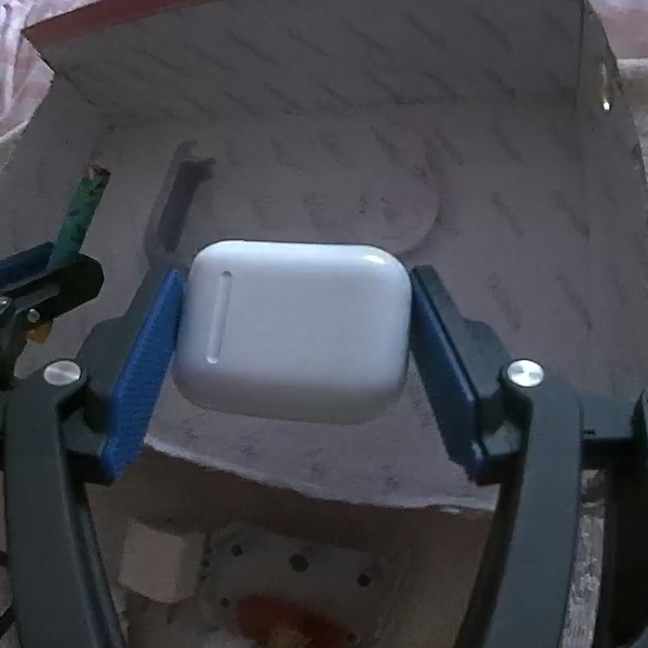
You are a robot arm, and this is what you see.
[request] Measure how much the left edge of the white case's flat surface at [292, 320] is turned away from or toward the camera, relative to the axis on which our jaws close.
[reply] 11 degrees away.
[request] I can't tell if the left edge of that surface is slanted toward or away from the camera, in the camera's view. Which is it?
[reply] Away.
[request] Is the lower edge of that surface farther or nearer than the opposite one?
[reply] Nearer.
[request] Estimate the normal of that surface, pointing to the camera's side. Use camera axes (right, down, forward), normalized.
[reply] x=-0.13, y=-0.14, z=-0.98
